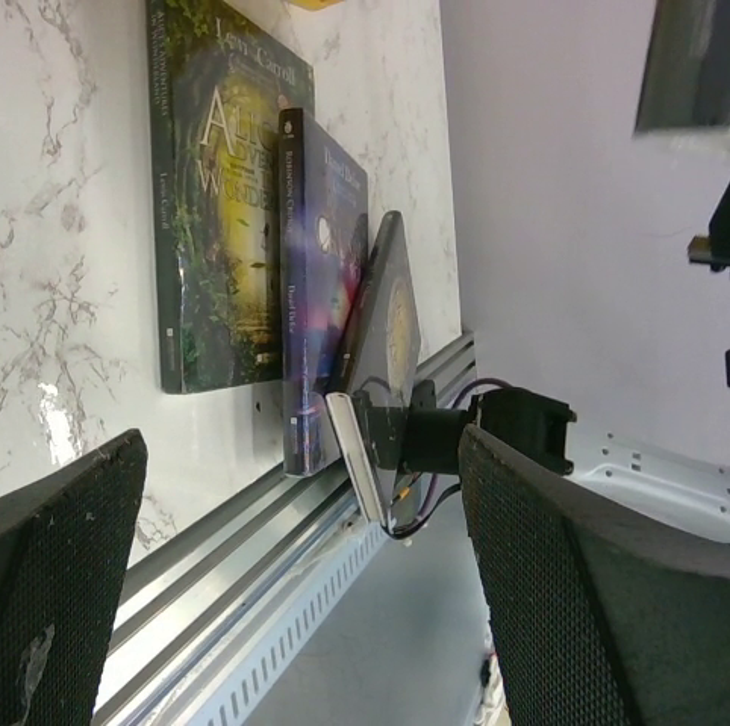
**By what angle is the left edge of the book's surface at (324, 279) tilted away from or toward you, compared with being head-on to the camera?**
71 degrees toward

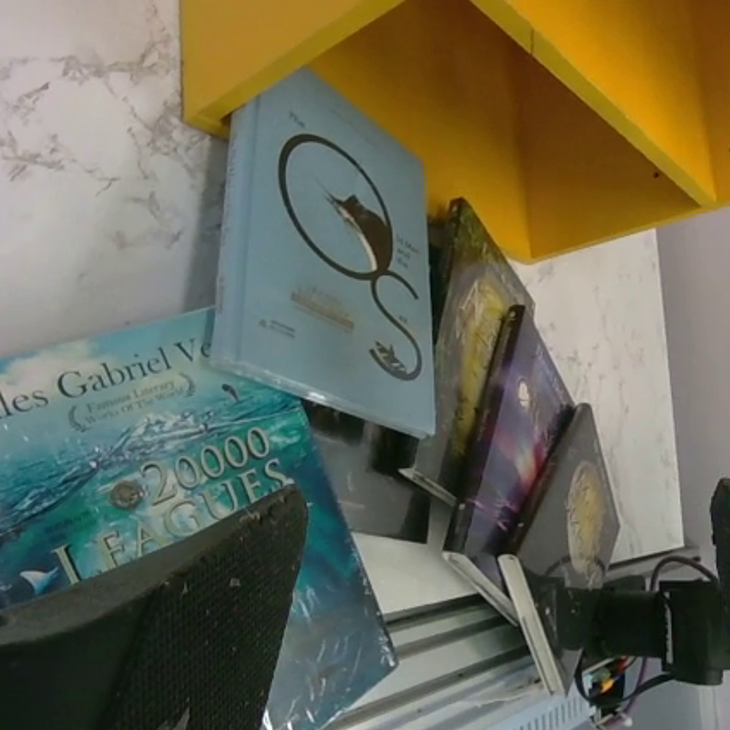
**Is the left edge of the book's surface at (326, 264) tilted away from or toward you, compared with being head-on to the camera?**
toward

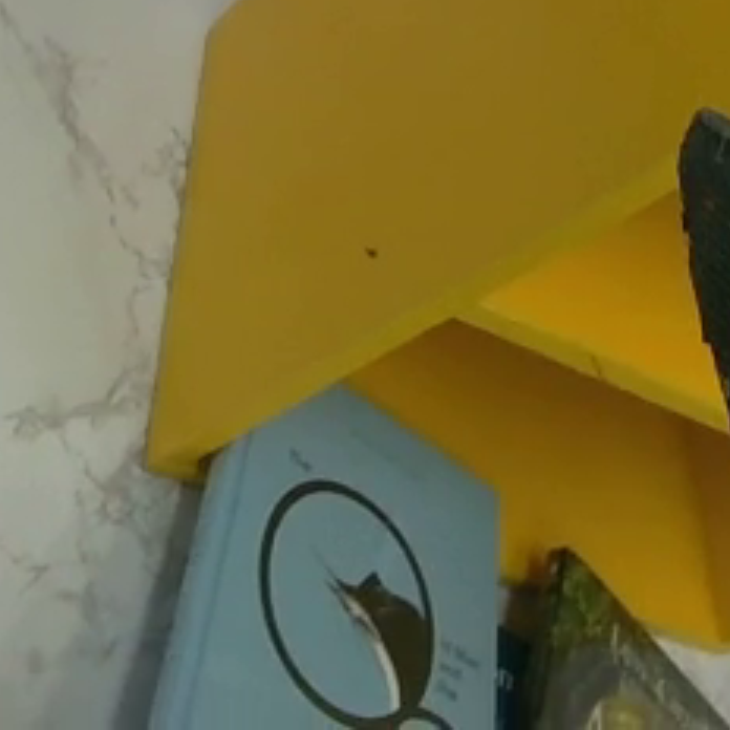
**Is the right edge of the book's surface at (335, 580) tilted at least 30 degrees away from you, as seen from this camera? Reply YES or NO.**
YES

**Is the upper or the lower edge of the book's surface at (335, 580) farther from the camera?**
upper

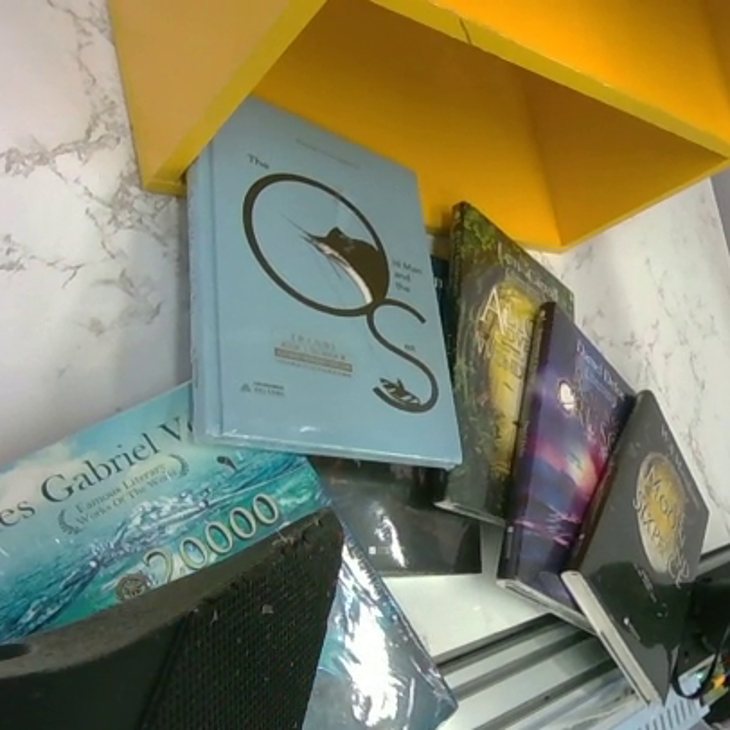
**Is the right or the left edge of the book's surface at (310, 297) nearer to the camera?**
left

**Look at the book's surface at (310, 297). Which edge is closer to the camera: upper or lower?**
lower

